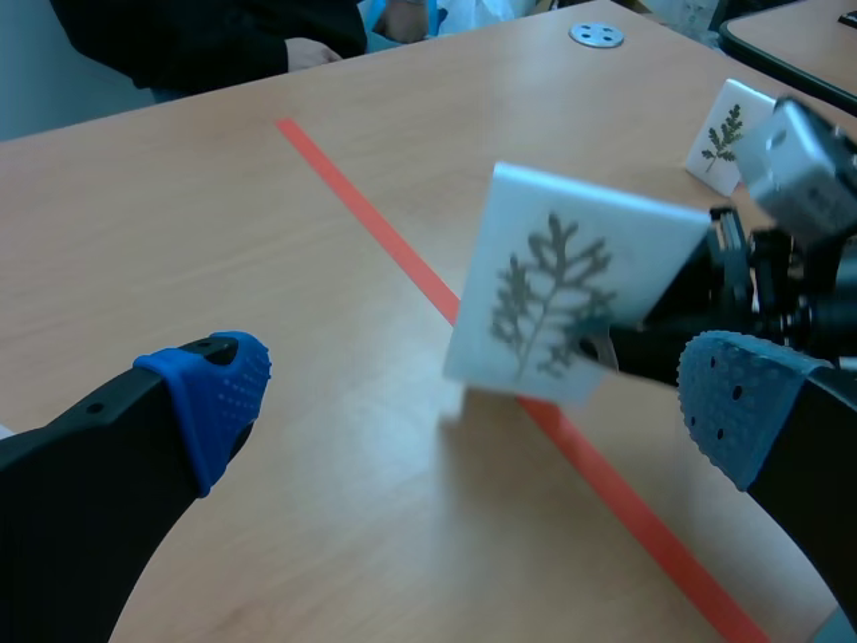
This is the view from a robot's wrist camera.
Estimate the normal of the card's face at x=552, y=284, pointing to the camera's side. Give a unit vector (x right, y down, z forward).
[-0.21, 0.71, -0.67]
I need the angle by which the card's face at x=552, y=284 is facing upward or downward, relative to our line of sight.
Down by 41°
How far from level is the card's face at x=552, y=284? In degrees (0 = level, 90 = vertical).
84°
